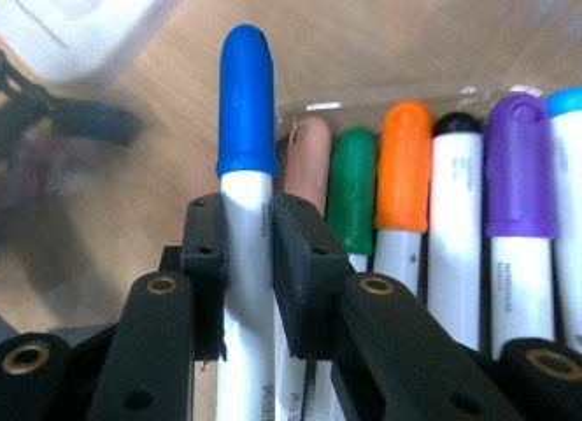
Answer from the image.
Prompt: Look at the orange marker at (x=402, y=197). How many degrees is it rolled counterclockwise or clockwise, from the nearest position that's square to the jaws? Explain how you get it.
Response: Ends: upper (x=409, y=102); lower (x=394, y=289)
Axis, lower to upper (right, down, forward): (0.10, -0.99, 0.09)
Fingers: (-0.20, -0.31, 0.93)
Result: 7° clockwise

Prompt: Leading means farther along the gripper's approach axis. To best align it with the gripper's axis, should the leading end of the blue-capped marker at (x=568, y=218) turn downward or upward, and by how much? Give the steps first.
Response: Ends: upper (x=565, y=89); lower (x=572, y=350)
Axis, lower to upper (right, down, forward): (0.06, -0.99, 0.13)
Fingers: (-0.20, -0.31, 0.93)
Result: Turn it 66° downward

